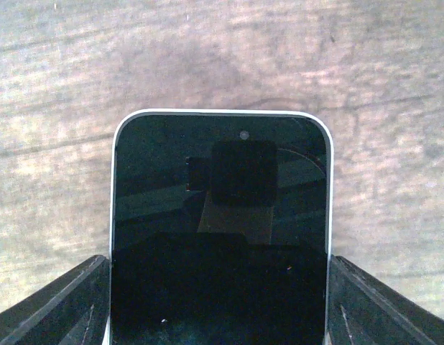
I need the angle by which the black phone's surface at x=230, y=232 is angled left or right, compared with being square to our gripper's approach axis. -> 0 degrees
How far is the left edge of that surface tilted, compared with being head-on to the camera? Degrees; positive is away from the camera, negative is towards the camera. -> -3
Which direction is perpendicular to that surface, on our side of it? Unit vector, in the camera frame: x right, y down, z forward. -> (0.03, -0.01, -1.00)
